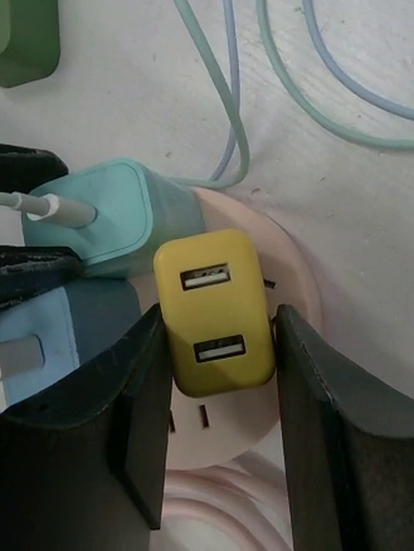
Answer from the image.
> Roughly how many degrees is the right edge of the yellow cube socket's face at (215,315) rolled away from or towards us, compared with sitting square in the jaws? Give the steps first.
Normal (right, down, forward): (-0.10, -0.08, -0.99)
Line between the fingertips: (1.00, 0.00, -0.05)
Result: Towards by 3°.
